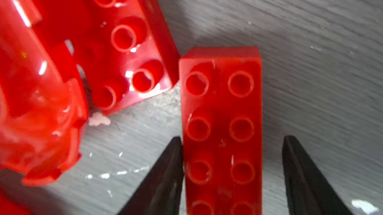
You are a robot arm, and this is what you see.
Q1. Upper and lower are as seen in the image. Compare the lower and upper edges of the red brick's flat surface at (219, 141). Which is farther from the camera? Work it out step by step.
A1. Normal (right, down, forward): (-0.23, 0.41, -0.88)
Result: lower

